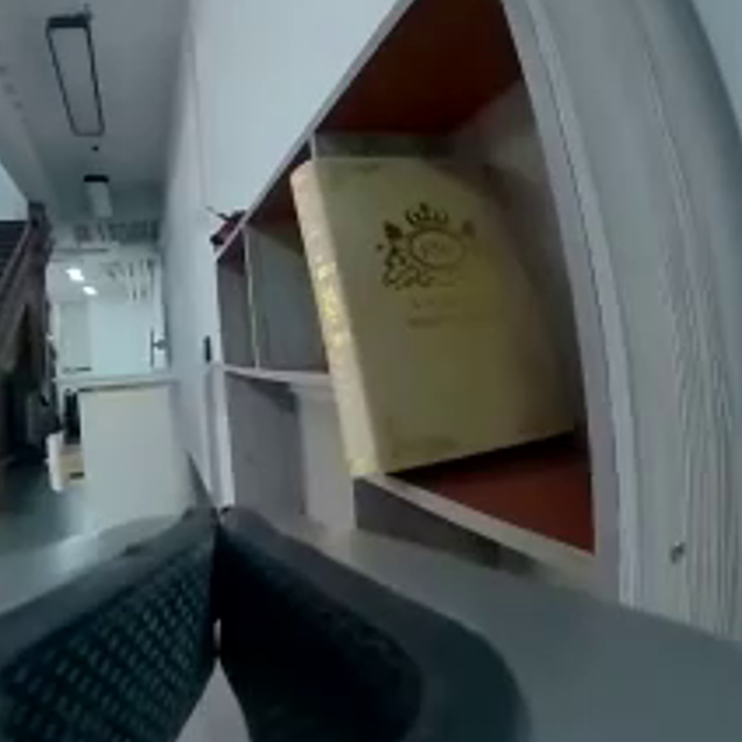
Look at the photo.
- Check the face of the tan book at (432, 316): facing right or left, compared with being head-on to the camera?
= right
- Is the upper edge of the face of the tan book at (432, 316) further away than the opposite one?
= yes
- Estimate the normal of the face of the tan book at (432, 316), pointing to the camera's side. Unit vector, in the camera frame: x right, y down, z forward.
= x=0.34, y=-0.18, z=-0.92
